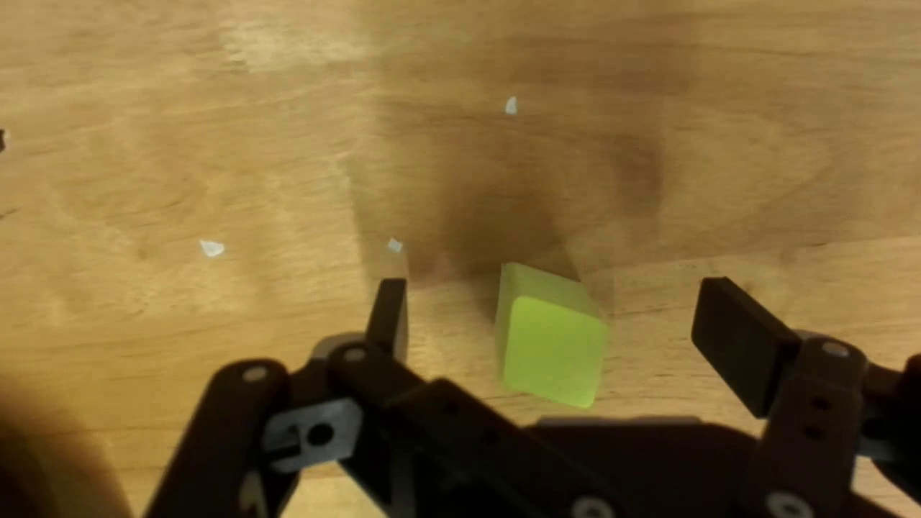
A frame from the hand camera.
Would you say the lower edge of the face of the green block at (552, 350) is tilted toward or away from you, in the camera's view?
Away from me.
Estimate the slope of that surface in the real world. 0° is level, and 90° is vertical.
6 degrees.
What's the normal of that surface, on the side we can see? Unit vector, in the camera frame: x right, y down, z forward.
(-0.11, 0.26, -0.96)
